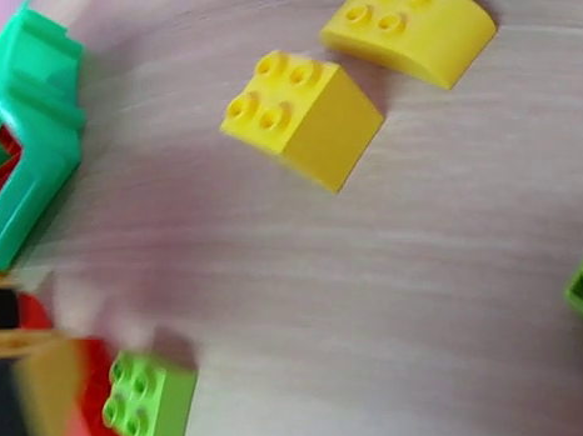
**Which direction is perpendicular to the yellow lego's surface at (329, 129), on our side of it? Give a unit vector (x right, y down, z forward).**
x=0.69, y=0.39, z=-0.61

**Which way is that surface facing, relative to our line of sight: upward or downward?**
Down.

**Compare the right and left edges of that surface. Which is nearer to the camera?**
Left.

